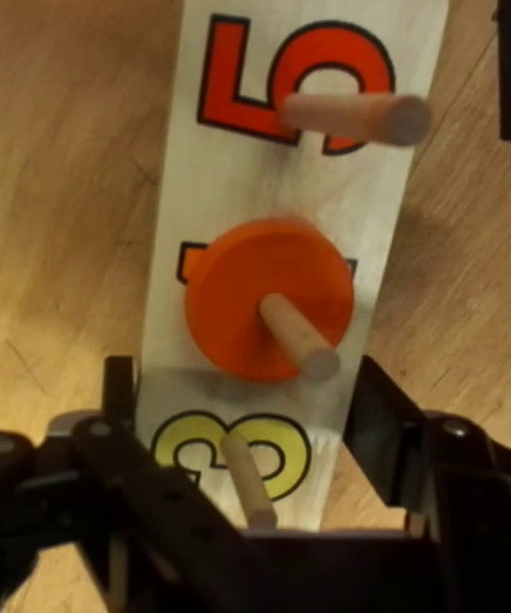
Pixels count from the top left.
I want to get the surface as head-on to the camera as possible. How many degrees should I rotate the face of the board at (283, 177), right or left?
turn it 14 degrees left

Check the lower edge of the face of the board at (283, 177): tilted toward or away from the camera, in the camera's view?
away from the camera

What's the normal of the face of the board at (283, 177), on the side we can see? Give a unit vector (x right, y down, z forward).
(0.20, 0.33, -0.92)

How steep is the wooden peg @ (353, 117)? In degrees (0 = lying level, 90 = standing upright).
88 degrees

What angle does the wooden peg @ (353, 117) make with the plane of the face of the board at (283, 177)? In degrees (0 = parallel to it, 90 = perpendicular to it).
87 degrees

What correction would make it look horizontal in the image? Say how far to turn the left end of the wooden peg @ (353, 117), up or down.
turn it 7 degrees down

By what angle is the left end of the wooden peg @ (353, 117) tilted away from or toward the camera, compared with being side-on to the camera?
68 degrees away from the camera

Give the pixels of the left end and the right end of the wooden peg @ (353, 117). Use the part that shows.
(280, 108) and (431, 126)

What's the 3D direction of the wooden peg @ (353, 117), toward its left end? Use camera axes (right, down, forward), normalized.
(-0.26, -0.33, 0.91)

